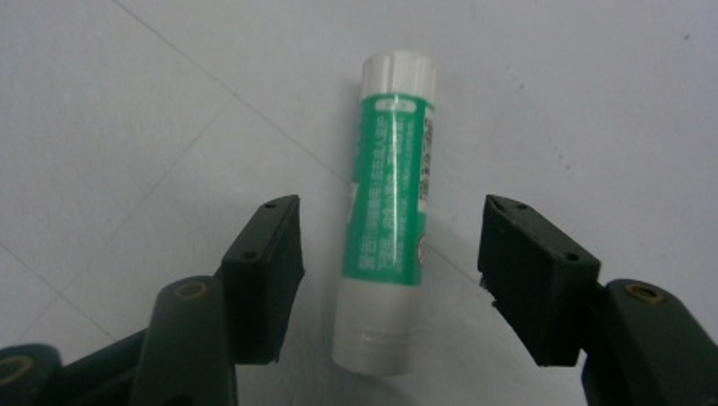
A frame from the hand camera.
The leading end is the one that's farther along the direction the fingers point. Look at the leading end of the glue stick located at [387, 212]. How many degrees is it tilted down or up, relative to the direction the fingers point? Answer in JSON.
{"direction": "up", "degrees": 67}
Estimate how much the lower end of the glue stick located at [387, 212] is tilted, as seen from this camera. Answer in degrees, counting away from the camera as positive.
-6
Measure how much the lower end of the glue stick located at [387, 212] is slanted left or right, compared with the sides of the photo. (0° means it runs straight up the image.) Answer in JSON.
{"direction": "left", "degrees": 6}
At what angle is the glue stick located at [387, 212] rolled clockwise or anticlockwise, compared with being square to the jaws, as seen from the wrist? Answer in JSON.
{"direction": "clockwise", "degrees": 6}
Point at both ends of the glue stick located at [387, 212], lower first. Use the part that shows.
[371, 375] and [404, 51]
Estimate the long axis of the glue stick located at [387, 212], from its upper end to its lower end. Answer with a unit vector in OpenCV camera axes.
[-0.11, 0.99, -0.10]
